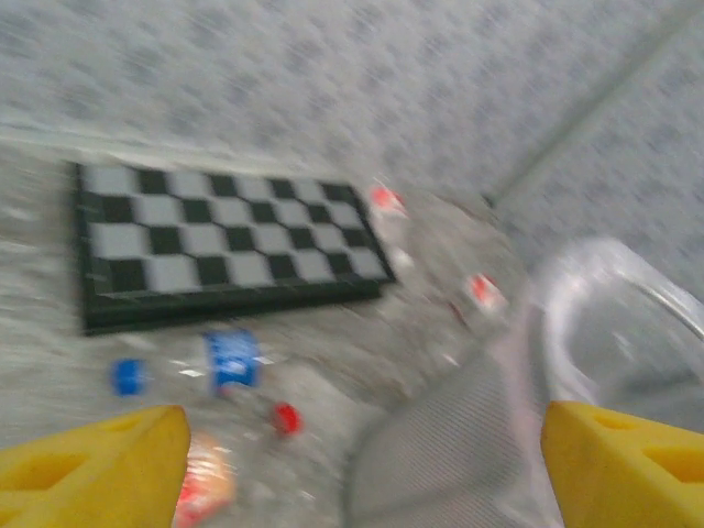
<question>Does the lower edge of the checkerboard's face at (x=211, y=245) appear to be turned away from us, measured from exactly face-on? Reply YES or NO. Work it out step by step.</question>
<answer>Normal (right, down, forward): [0.46, -0.56, -0.69]
Result: NO</answer>
